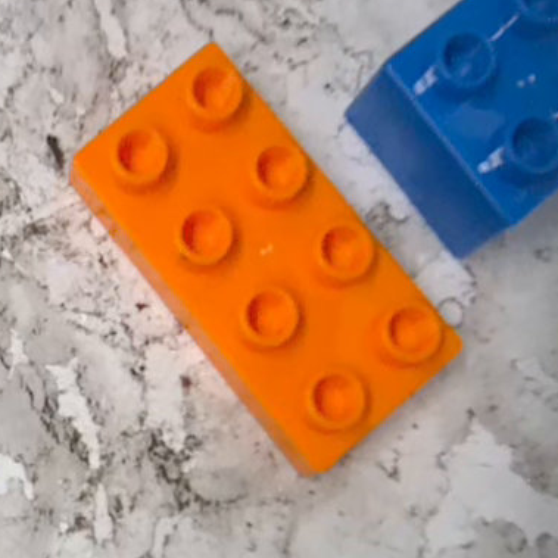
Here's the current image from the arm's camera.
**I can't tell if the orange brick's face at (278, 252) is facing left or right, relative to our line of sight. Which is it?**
right

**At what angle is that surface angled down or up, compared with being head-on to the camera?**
up by 16°

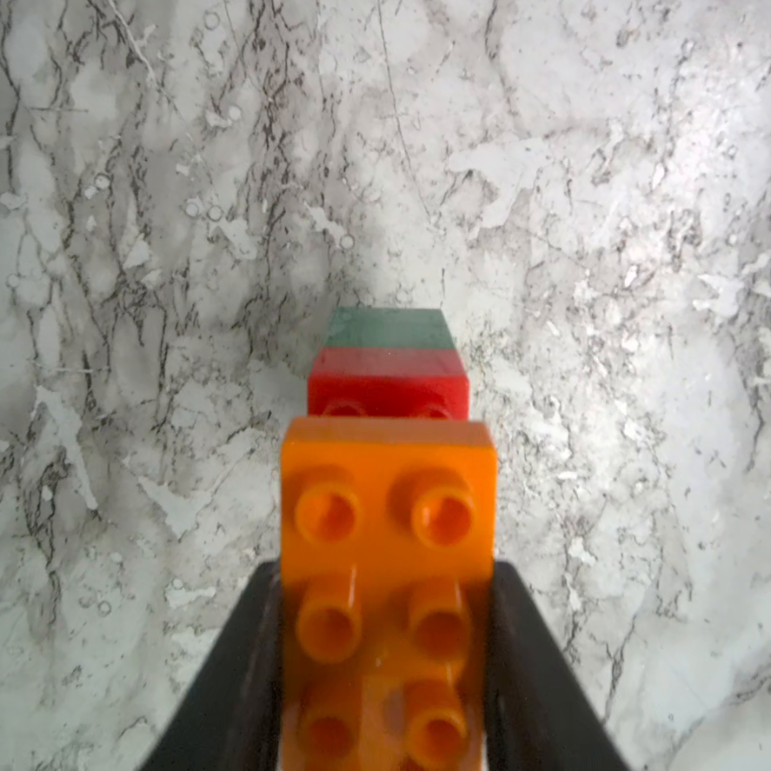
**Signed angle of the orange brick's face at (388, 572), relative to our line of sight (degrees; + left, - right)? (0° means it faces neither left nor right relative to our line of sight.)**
0

